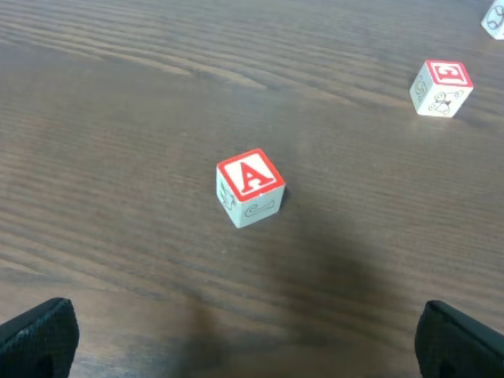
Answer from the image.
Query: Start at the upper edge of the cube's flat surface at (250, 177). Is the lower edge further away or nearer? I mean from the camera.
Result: Nearer
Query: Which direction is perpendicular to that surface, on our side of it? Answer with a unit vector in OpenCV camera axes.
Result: [0.08, -0.54, -0.84]
